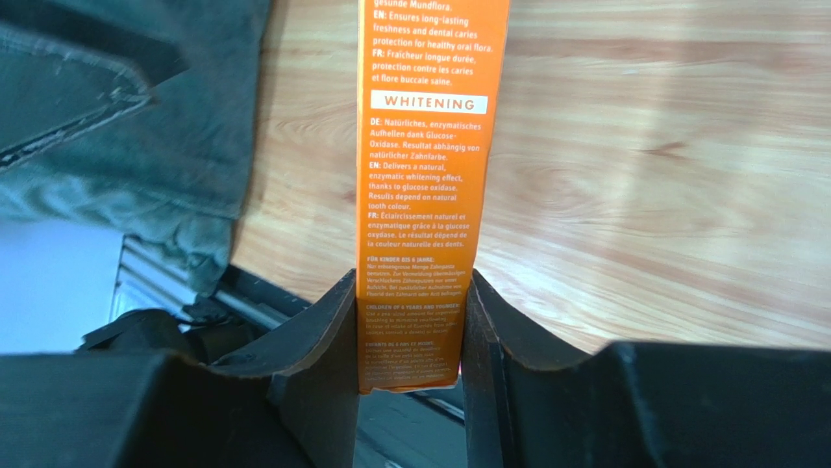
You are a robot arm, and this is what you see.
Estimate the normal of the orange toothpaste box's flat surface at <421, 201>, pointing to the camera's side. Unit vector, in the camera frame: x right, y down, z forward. [0.18, 0.38, -0.91]
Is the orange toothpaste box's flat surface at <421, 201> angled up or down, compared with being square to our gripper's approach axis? up
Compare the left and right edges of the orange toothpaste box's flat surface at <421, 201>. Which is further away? right
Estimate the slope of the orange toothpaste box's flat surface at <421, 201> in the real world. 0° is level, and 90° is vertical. 47°
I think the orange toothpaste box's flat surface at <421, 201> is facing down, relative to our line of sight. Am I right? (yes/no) yes
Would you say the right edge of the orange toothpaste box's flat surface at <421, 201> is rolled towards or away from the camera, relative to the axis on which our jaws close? away
